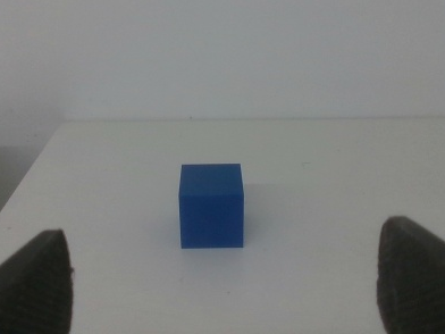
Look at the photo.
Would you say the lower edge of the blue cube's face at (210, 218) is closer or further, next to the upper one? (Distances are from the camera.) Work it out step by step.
Normal (right, down, forward): (0.02, 0.53, -0.85)
Result: further
